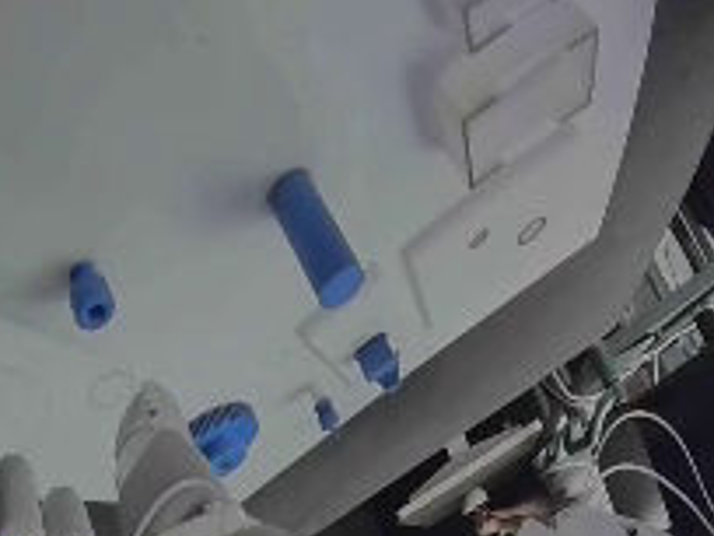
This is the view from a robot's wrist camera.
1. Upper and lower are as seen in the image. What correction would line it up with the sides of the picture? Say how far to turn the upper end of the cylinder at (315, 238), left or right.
Turn it right by 29°
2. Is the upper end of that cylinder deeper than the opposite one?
Yes
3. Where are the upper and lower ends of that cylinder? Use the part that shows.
(281, 178) and (347, 299)
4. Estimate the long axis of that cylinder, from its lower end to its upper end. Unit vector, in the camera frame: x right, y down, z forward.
(-0.47, -0.72, 0.52)
